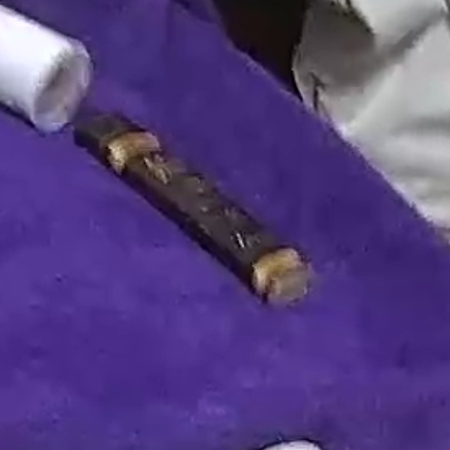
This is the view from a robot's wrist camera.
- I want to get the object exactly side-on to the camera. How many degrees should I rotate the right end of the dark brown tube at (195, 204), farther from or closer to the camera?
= Turn it 22 deg farther from the camera
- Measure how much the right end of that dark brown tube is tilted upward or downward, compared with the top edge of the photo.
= 40 deg down
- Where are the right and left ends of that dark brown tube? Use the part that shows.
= (304, 300) and (81, 114)
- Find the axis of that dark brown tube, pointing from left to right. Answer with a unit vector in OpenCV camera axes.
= [0.72, 0.60, -0.34]
